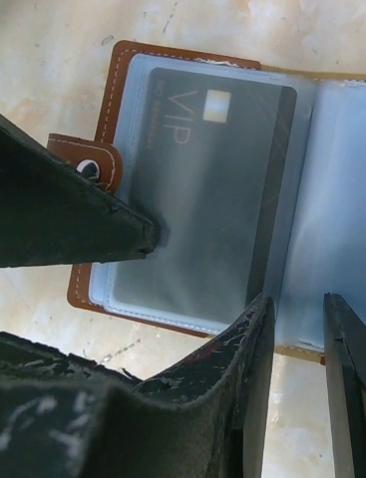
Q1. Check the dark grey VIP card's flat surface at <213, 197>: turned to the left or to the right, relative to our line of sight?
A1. left

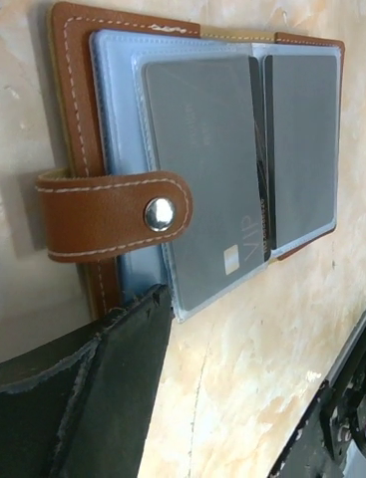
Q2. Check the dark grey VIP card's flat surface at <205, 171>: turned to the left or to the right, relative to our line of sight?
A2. right

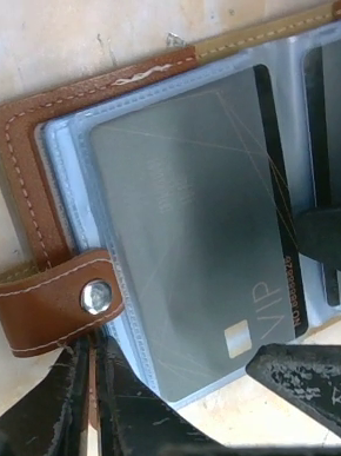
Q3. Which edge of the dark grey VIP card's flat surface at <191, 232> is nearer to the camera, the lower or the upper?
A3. the upper edge

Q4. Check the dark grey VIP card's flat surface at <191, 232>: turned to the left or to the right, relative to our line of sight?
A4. right

